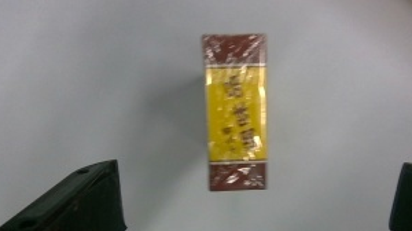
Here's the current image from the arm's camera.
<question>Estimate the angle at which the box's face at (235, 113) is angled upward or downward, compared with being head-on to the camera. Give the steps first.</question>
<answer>Normal (right, down, forward): x=-0.03, y=0.01, z=-1.00
Result: 0 degrees</answer>
